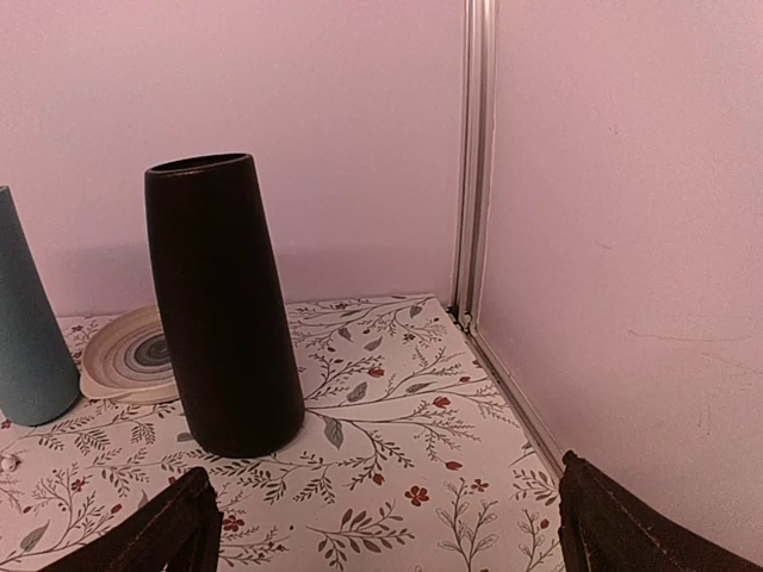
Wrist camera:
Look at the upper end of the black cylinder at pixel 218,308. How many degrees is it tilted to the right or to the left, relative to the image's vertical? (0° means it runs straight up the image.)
10 deg to the left
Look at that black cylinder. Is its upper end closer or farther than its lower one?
closer
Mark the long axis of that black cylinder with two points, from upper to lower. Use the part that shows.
199,157 and 253,457
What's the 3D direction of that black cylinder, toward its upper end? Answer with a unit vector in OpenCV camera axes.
x=-0.01, y=-0.93, z=-0.37
